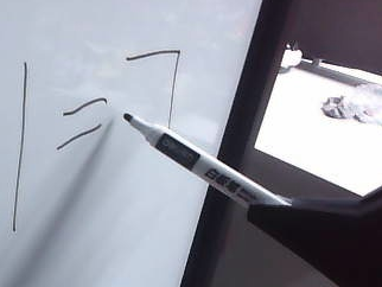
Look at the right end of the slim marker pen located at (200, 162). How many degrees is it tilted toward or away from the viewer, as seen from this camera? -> toward by 13 degrees
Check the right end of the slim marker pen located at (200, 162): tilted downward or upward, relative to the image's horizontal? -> down
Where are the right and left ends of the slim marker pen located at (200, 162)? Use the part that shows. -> (282, 212) and (123, 115)
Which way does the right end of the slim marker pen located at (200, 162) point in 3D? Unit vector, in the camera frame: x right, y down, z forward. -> (0.82, 0.52, -0.25)
